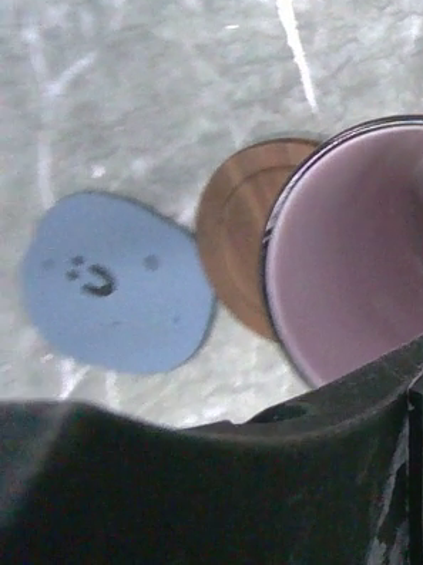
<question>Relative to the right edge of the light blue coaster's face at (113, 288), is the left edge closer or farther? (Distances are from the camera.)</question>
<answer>Farther.</answer>
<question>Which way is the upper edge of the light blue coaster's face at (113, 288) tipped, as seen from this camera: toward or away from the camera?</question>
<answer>Toward.</answer>
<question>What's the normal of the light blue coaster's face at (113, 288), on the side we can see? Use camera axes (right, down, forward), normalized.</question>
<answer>(-0.59, 0.30, -0.74)</answer>
